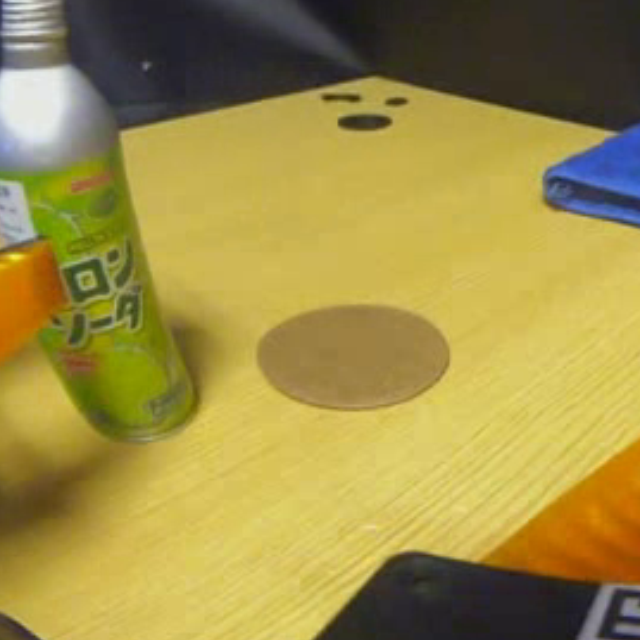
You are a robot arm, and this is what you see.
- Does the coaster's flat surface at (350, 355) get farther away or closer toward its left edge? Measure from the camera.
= farther away
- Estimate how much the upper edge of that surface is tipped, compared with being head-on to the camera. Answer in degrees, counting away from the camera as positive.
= 56
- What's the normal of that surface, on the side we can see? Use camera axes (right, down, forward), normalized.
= (-0.12, -0.85, -0.51)
